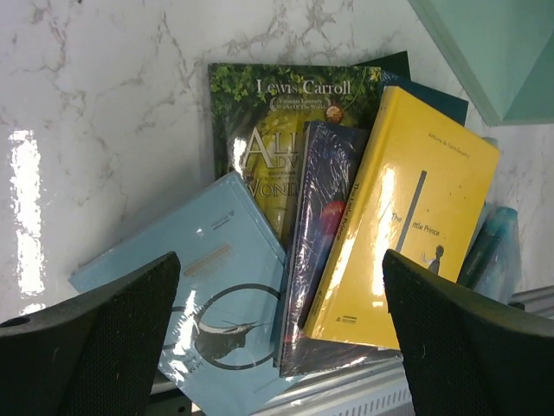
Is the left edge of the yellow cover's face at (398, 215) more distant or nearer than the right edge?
Nearer
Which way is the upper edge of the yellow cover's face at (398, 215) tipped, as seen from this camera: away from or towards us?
Towards
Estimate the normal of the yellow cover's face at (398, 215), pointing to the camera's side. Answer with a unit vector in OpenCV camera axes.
[0.39, 0.16, -0.91]
